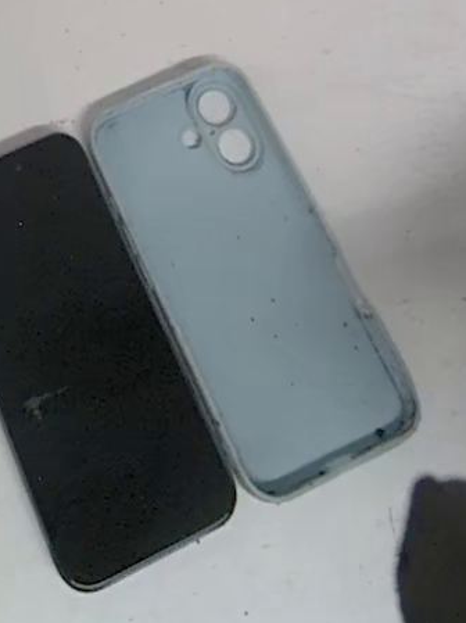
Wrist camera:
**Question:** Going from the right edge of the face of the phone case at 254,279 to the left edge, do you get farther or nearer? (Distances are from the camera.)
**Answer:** Nearer.

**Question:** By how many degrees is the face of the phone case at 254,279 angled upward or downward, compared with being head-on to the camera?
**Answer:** Up by 11°.

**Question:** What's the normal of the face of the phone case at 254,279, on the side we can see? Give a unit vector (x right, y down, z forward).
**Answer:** x=0.25, y=-0.16, z=-0.95

